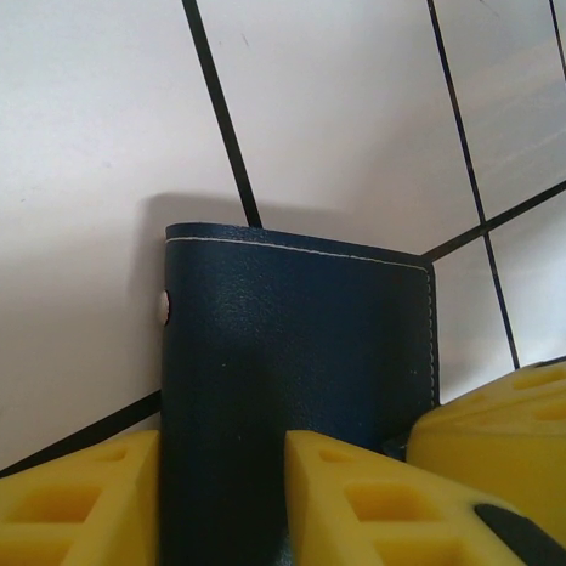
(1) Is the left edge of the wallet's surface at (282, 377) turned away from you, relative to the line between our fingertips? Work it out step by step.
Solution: Normal (right, down, forward): [0.62, -0.05, -0.79]
Line between the fingertips: [0.99, 0.00, 0.13]
Result: No.
